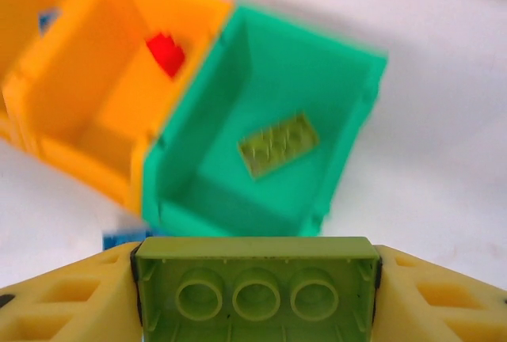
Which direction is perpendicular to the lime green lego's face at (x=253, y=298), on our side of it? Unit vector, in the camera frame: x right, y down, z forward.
[-0.01, 0.22, -0.98]
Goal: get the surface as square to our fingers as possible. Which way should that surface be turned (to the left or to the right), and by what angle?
0°.
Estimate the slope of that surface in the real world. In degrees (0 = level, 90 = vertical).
26°.
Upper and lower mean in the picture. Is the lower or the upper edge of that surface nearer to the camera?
Upper.
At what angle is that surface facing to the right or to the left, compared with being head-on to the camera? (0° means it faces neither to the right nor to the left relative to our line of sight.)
1° left.
